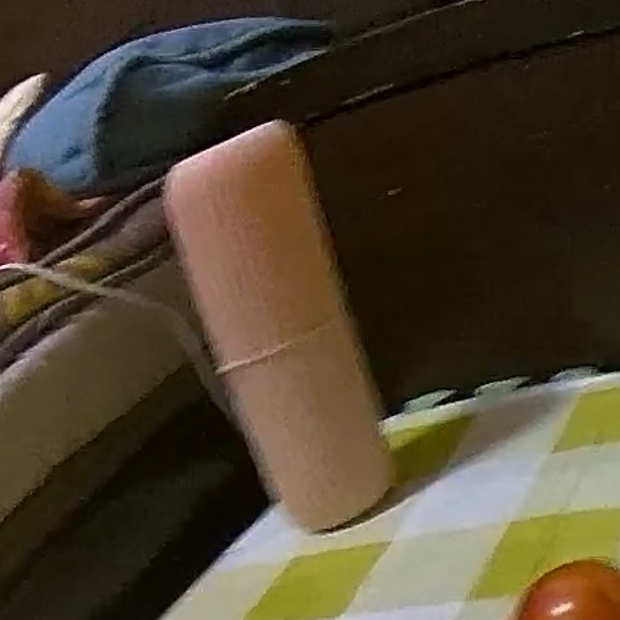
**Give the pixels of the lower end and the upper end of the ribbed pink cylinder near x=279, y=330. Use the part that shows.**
x=344, y=522 and x=229, y=139

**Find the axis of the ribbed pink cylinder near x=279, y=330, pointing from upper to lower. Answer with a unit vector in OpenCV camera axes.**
[0.33, 0.93, 0.18]

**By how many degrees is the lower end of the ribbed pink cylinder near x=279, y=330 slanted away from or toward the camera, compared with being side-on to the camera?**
Away from the camera by 12 degrees

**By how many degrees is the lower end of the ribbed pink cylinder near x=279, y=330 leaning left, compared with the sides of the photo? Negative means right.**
-17

